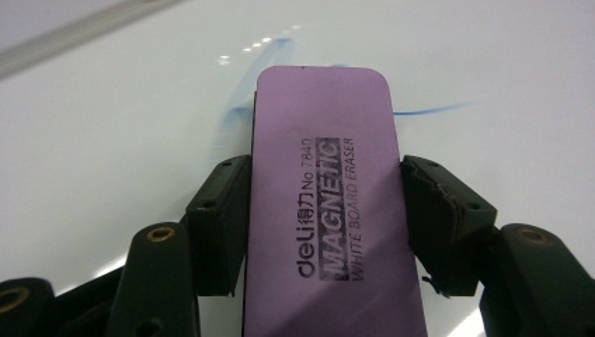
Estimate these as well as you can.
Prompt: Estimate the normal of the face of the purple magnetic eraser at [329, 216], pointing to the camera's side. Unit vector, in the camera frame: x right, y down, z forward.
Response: (0.04, -0.41, -0.91)

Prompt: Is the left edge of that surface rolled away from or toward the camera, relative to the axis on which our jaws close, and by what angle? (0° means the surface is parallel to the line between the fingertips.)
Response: toward by 2°

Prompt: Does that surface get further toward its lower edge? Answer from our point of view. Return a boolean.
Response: false

